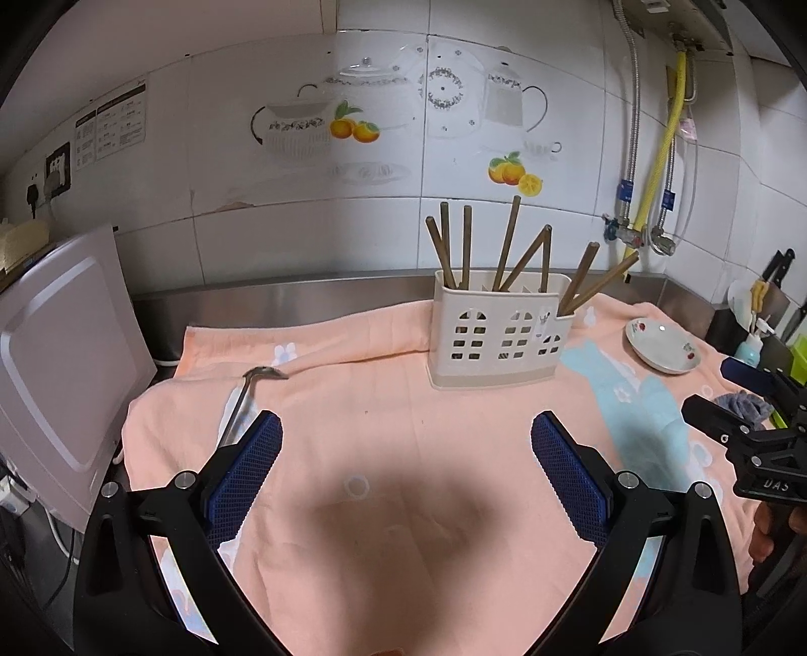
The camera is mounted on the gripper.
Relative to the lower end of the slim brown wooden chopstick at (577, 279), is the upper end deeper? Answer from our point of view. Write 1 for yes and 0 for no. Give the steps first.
Ends: upper (596, 241); lower (557, 315)
Axis, lower to upper (right, down, forward): [-0.08, -0.52, -0.85]
Result: 0

